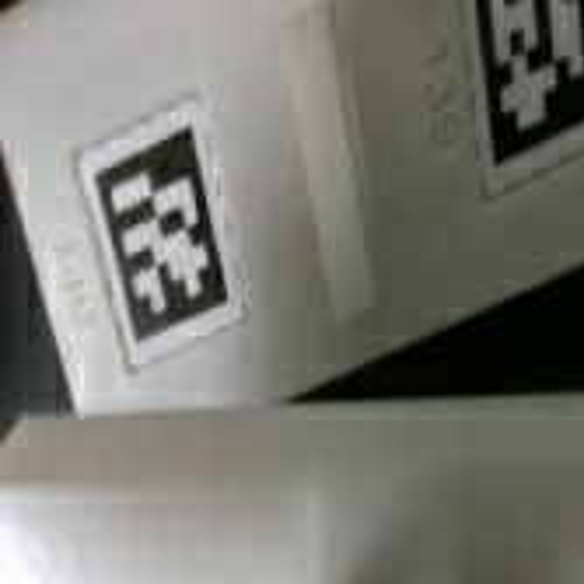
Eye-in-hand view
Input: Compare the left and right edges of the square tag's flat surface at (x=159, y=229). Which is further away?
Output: the left edge
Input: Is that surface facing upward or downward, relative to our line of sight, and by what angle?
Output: downward by 13°
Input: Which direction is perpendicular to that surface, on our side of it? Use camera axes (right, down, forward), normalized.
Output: x=-0.21, y=0.25, z=-0.94
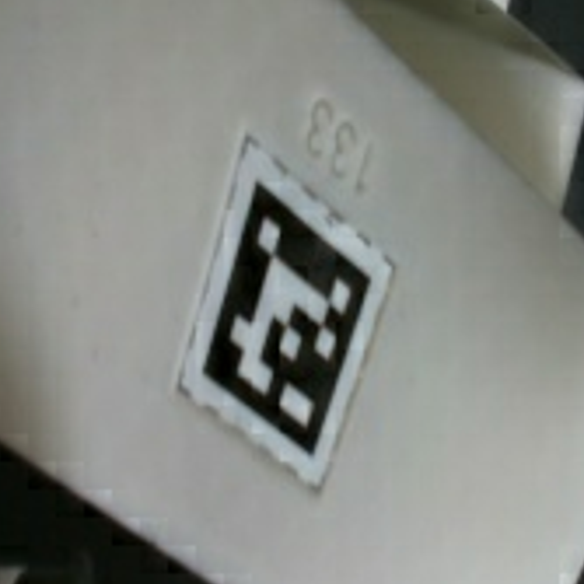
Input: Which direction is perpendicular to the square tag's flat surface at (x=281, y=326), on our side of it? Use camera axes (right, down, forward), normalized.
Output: x=0.00, y=0.34, z=-0.94
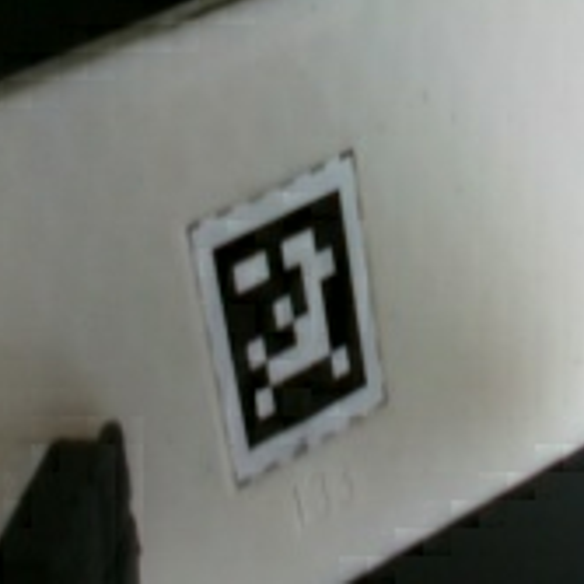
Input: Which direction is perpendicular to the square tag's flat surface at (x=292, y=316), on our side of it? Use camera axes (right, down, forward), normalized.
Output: x=0.05, y=0.31, z=-0.95
